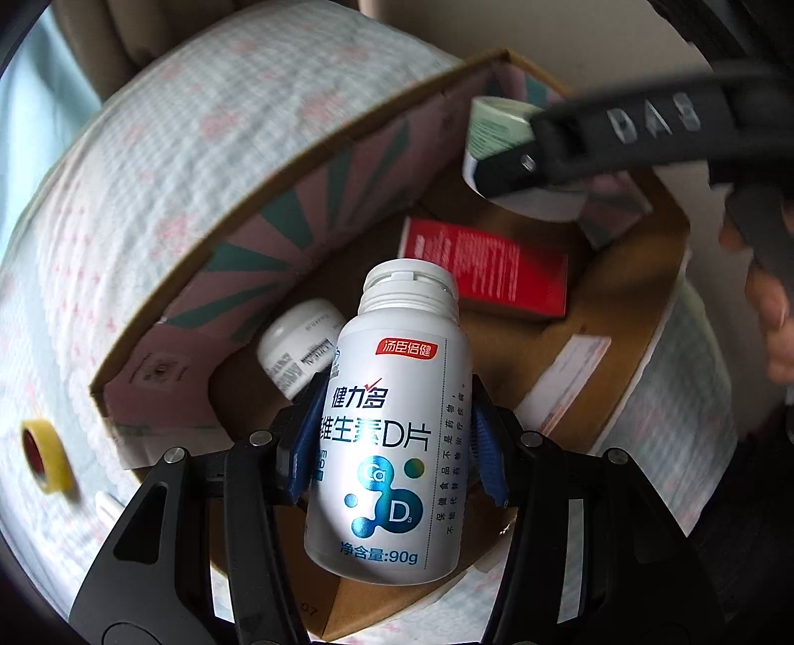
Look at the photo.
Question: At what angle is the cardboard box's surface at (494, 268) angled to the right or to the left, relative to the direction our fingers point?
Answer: 0 degrees

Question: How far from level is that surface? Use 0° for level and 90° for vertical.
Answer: 5 degrees

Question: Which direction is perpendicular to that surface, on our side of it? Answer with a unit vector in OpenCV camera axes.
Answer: [0.02, -0.05, -1.00]

